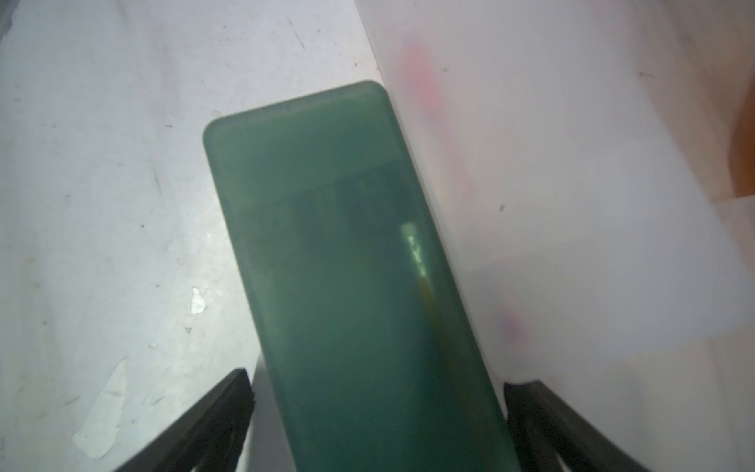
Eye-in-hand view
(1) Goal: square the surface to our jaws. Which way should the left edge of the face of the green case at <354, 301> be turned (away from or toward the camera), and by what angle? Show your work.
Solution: Normal (right, down, forward): (0.14, -0.15, -0.98)
Line between the fingertips: (1.00, 0.01, 0.01)
Result: turn it away from the camera by 8 deg
